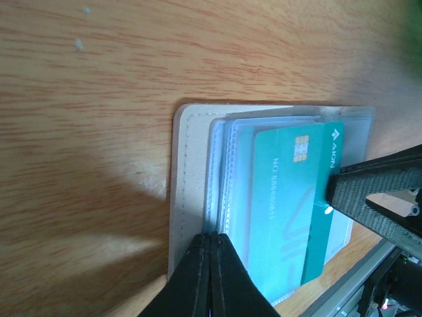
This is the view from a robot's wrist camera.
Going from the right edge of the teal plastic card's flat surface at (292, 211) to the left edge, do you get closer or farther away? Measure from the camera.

Closer

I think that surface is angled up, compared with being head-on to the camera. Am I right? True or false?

False

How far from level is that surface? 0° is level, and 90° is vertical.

9°

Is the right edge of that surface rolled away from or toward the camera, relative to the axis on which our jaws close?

Away

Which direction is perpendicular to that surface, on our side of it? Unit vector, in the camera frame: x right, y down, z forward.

x=0.53, y=0.25, z=-0.81

